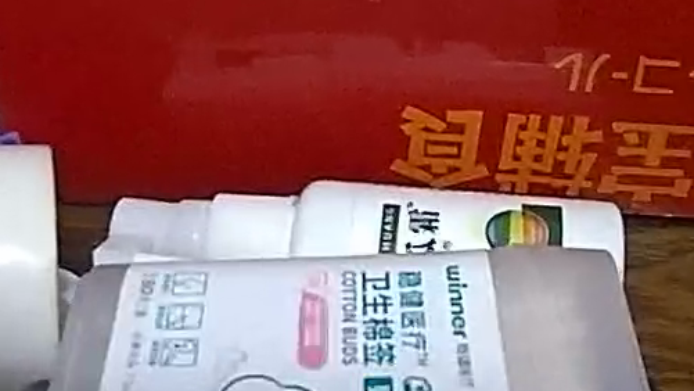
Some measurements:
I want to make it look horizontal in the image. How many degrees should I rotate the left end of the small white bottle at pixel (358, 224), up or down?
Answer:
Turn it up by 2°.
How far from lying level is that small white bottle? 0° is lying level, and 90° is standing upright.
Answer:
6°.
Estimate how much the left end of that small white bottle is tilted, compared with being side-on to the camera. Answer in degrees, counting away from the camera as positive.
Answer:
7
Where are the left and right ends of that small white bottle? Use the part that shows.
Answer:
(92, 230) and (623, 215)
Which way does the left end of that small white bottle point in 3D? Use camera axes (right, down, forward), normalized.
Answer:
[-0.99, 0.03, 0.12]
